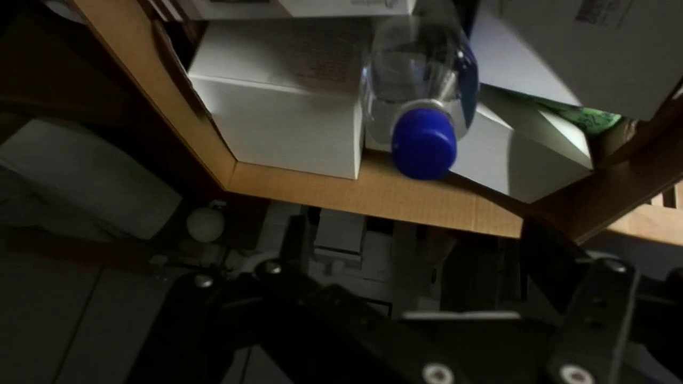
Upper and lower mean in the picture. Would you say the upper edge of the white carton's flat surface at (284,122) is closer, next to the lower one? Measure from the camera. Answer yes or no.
yes
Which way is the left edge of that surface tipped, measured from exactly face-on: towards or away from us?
away from us
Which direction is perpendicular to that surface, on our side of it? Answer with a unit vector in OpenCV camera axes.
x=-0.16, y=0.90, z=-0.40
